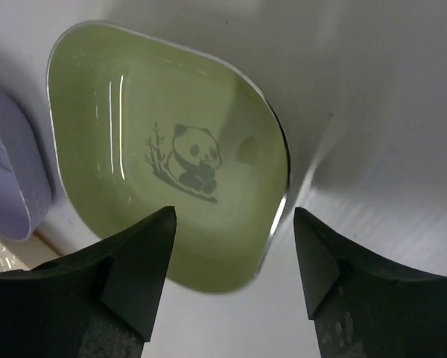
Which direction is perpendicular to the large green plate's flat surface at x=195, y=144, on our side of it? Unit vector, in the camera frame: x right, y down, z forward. x=-0.45, y=0.44, z=-0.78
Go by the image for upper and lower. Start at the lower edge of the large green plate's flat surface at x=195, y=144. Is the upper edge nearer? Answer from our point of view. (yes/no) yes
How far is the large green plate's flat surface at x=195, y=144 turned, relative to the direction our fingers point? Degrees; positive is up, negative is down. 22
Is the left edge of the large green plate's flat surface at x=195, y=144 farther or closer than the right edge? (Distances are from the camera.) farther
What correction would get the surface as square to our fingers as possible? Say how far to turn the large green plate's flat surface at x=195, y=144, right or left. turn it right by 24°
